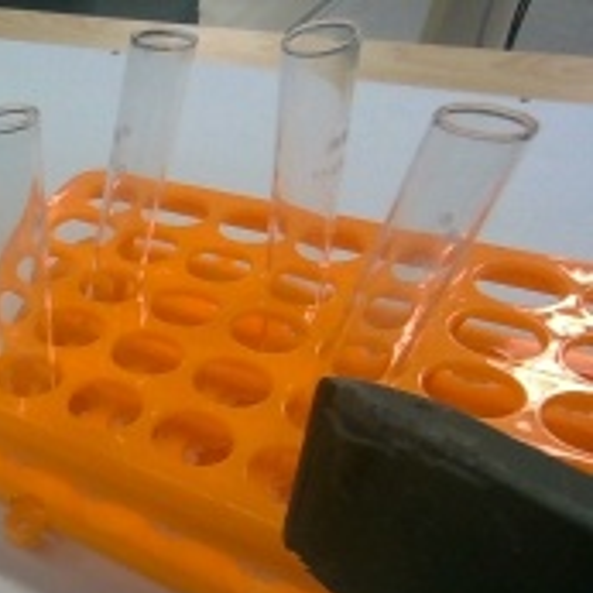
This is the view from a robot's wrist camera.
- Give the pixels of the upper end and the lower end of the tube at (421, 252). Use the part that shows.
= (487, 105) and (365, 382)
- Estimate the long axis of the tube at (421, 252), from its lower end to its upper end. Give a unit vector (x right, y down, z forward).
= [0.13, -0.66, -0.74]
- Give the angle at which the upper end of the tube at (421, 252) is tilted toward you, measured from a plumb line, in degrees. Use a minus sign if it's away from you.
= 12
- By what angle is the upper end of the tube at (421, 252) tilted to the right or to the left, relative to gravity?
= 1 degree right
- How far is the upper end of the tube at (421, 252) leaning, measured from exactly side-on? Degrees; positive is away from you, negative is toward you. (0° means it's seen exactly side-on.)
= -45
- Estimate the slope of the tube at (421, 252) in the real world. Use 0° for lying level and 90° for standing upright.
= 78 degrees
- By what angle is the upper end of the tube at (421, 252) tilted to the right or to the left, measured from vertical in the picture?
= 24 degrees right
